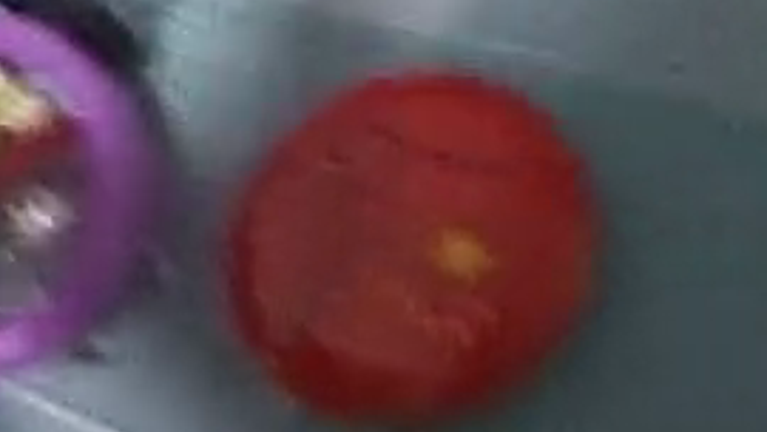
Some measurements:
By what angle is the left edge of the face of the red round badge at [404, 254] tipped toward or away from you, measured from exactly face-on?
Away from me by 23 degrees

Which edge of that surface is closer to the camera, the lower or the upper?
The lower edge

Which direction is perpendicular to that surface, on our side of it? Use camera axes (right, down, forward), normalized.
(-0.38, -0.28, -0.88)

